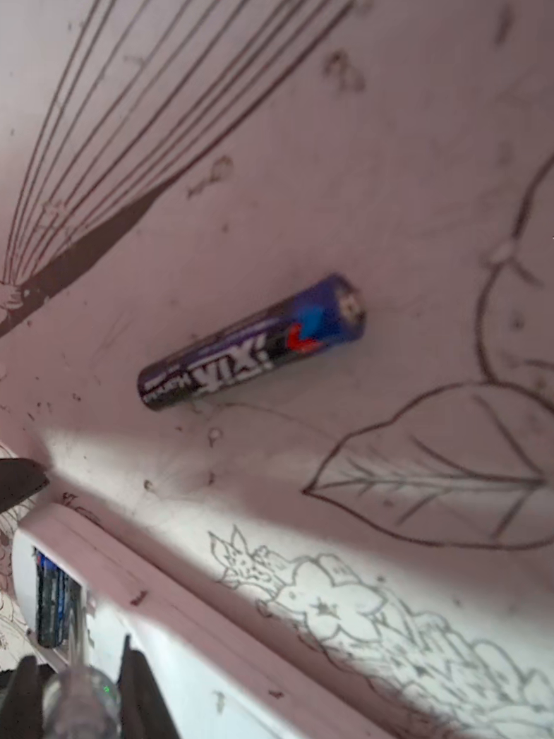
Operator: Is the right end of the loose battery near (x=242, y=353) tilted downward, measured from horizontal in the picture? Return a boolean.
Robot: False
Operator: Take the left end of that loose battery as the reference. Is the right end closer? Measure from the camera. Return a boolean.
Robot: True
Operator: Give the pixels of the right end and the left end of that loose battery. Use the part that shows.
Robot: (x=362, y=301) and (x=140, y=398)
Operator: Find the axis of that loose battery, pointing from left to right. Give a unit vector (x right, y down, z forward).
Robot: x=0.83, y=-0.31, z=-0.47
